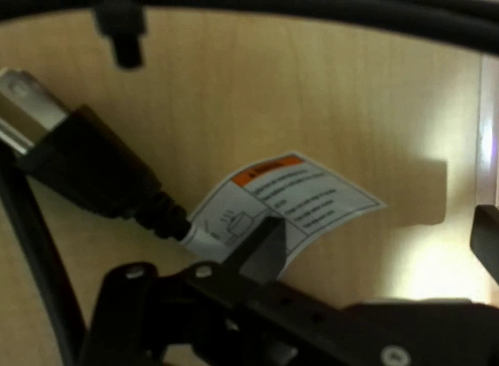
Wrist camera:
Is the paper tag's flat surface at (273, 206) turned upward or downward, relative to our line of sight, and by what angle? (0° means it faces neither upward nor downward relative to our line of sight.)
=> 8 degrees down
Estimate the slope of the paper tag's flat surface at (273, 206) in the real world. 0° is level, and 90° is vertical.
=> 8 degrees
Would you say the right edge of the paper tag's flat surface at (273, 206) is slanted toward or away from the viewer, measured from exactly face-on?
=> Away
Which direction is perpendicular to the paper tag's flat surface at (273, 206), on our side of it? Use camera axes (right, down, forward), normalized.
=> [0.13, 0.08, -0.99]
